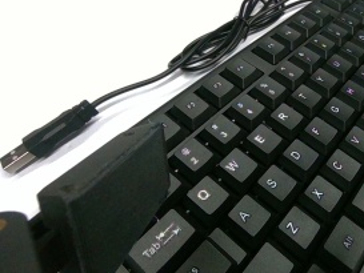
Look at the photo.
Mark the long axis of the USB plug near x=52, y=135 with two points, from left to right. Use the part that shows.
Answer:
x=3, y=169 and x=93, y=106
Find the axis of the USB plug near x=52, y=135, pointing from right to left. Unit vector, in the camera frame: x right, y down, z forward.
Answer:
(-0.71, 0.68, -0.22)
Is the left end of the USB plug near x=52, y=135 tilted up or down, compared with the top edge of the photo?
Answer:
down
